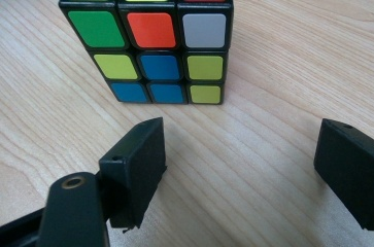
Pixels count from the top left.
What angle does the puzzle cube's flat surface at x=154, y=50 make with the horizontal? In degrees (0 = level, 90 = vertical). 89 deg
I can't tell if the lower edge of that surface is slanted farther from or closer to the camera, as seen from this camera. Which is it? Farther
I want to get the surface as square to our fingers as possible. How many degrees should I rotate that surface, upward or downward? Turn it up by 42 deg
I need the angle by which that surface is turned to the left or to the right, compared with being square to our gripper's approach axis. 0 deg
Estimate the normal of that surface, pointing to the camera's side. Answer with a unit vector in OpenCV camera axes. x=-0.07, y=0.86, z=-0.50
